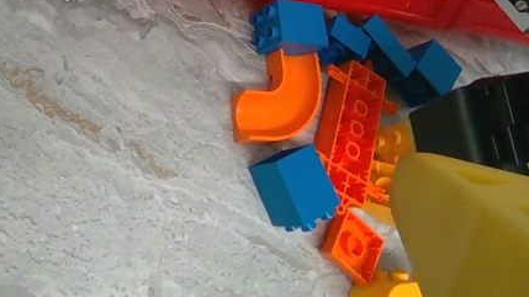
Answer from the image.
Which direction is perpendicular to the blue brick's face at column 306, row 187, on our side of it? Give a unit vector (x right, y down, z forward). x=0.49, y=-0.13, z=-0.86
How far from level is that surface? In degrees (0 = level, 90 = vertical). 4°
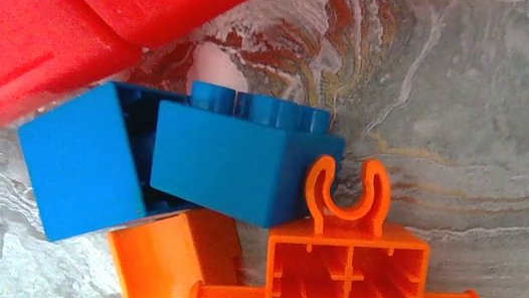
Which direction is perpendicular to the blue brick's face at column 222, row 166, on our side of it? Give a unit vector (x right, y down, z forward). x=-0.53, y=0.00, z=-0.85
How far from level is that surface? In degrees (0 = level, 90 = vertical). 1°
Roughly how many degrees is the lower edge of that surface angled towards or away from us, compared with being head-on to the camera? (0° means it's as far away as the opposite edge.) 3° away from us
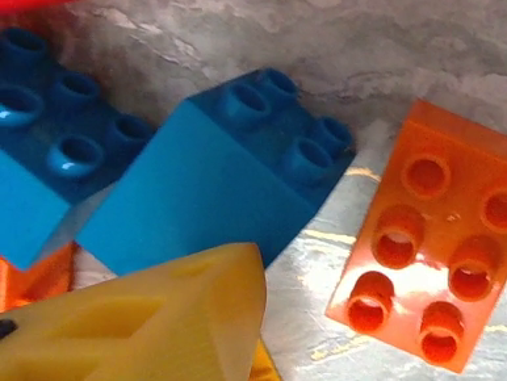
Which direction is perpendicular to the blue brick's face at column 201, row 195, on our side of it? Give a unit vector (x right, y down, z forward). x=-0.35, y=0.37, z=-0.86
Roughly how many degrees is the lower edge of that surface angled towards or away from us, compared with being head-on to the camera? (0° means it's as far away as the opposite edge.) 24° away from us
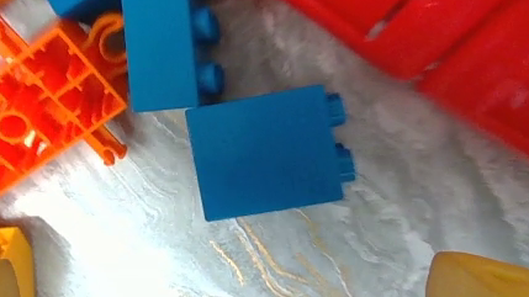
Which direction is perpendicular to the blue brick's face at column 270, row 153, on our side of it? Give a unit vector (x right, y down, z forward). x=-0.02, y=0.11, z=-0.99
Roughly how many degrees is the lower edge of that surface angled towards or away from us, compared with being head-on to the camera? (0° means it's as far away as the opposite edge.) 7° away from us
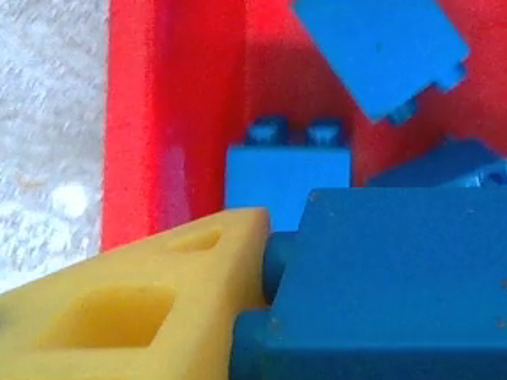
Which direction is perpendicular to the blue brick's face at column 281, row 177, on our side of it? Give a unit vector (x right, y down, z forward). x=-0.19, y=0.17, z=-0.97
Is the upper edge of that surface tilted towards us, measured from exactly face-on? yes
